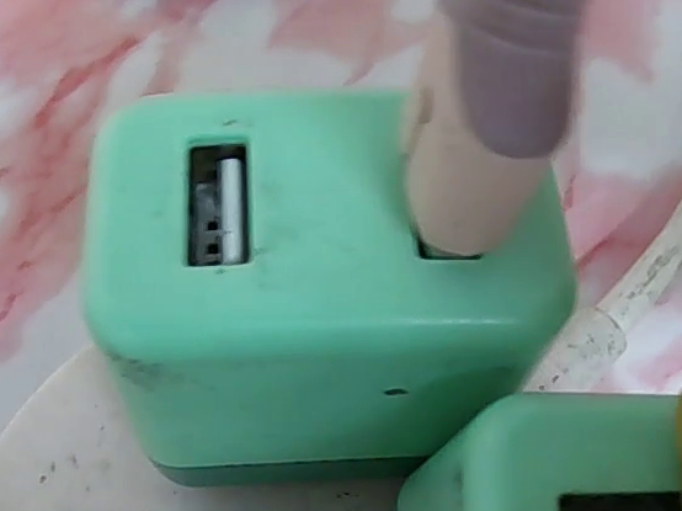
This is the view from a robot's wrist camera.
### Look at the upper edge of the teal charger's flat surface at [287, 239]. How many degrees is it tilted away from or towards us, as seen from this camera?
Away from us by 26°.

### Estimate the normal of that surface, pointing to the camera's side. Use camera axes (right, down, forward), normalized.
[0.03, -0.43, -0.90]

